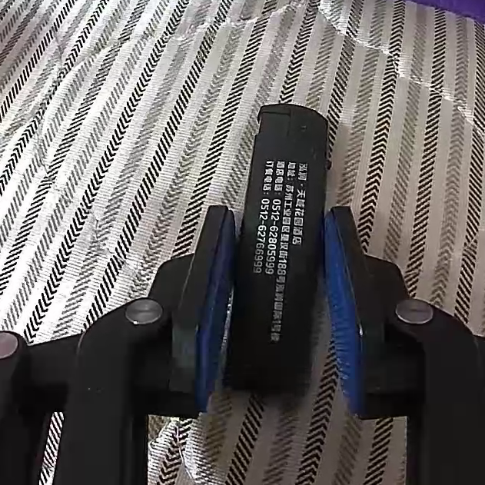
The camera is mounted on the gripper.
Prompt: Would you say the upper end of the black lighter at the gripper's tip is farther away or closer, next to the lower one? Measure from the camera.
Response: farther away

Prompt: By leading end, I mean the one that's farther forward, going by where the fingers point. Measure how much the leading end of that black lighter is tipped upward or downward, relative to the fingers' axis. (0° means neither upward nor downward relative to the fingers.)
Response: up by 43°

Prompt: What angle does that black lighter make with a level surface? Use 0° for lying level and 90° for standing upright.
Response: 1°

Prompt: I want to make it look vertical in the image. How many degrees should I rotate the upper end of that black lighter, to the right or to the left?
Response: turn it left by 7°

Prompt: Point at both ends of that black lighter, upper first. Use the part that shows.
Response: [296, 104] and [261, 394]

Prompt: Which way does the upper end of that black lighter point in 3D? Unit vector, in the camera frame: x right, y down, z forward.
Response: [0.15, -0.95, 0.26]

